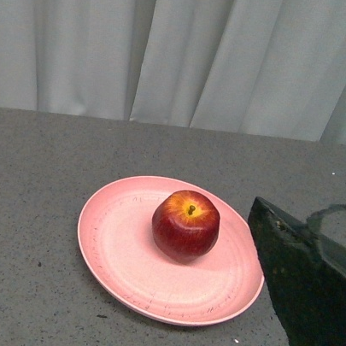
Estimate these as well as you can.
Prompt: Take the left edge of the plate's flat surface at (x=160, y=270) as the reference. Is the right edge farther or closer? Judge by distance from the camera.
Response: Farther.

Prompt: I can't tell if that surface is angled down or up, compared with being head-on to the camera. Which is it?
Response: Up.

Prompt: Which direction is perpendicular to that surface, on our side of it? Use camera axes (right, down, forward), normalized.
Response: (0.21, -0.77, -0.60)

